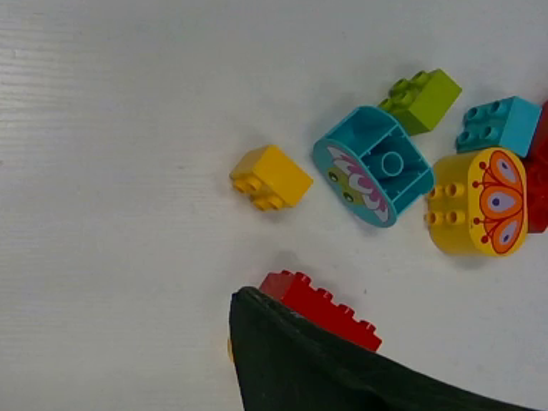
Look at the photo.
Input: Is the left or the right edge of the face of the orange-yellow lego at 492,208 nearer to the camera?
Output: The left edge
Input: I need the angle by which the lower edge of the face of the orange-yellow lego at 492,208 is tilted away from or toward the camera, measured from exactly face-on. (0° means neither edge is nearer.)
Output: Toward the camera by 2 deg
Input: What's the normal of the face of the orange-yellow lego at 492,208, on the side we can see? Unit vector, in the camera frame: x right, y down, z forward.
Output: x=0.43, y=-0.04, z=-0.90
